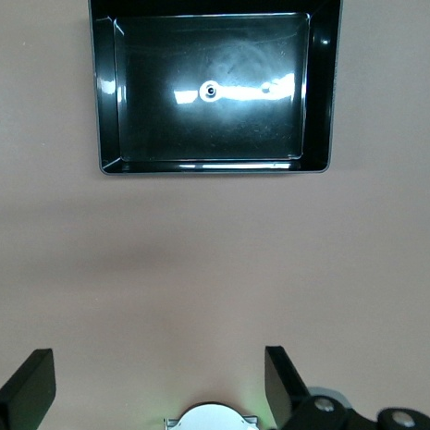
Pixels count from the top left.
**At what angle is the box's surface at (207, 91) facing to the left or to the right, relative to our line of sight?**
to the right by 1 degree

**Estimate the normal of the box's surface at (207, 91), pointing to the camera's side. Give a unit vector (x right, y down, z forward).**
(0.04, 0.23, -0.97)

